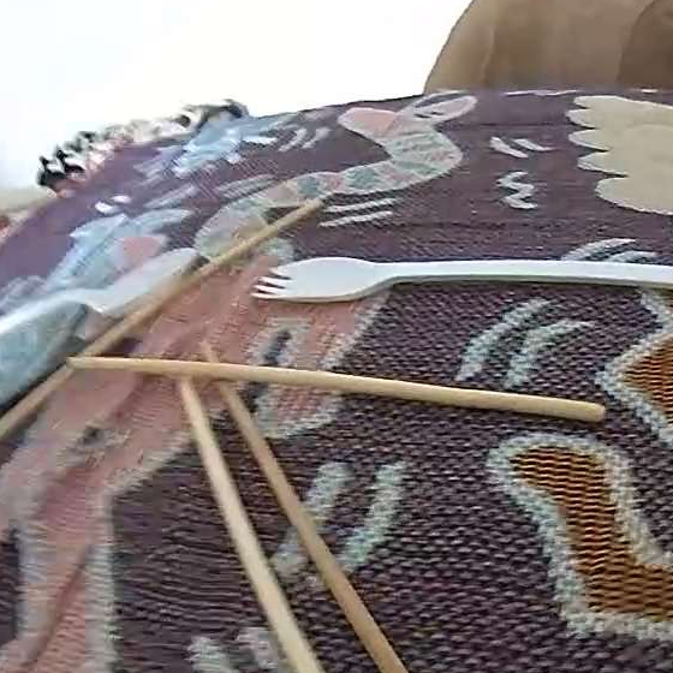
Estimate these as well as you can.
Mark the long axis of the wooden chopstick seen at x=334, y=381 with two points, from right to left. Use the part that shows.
x=603, y=418 and x=66, y=362
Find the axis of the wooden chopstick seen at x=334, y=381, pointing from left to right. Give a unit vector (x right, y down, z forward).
[0.82, 0.07, -0.57]
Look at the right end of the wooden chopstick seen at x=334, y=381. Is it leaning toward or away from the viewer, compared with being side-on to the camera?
toward
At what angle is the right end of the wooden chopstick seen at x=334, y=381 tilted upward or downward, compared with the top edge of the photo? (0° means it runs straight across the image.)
down by 6°
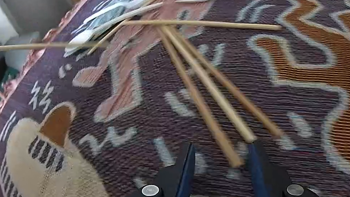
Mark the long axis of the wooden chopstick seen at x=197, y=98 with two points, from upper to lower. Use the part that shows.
x=159, y=29 and x=237, y=167
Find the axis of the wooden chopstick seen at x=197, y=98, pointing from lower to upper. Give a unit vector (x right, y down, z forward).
[-0.30, -0.65, 0.69]
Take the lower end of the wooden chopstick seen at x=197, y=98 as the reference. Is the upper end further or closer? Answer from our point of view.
further
